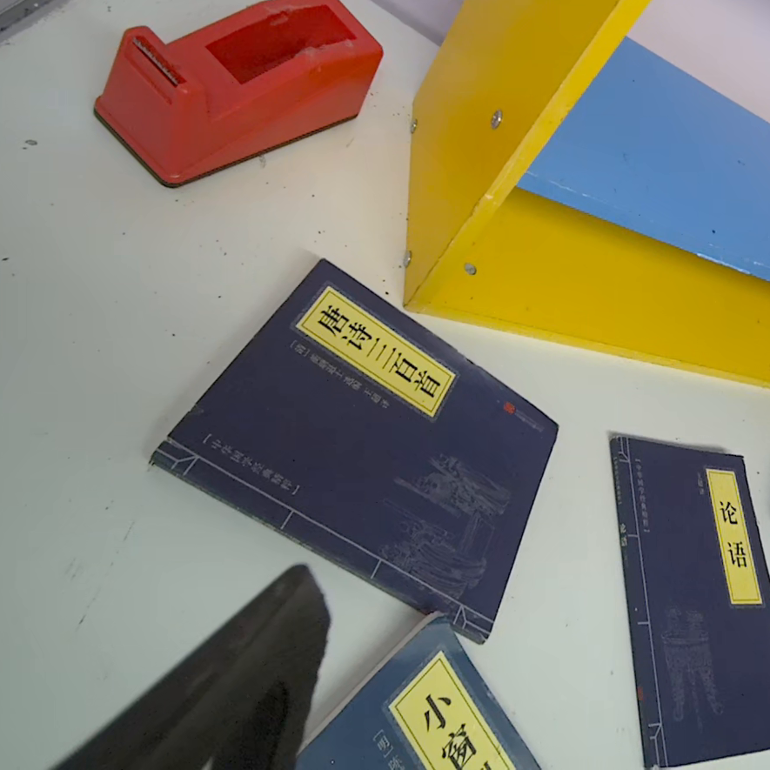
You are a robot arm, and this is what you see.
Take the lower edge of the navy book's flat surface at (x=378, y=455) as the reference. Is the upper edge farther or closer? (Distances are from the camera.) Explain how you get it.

Normal (right, down, forward): [0.31, -0.37, -0.88]
Result: farther

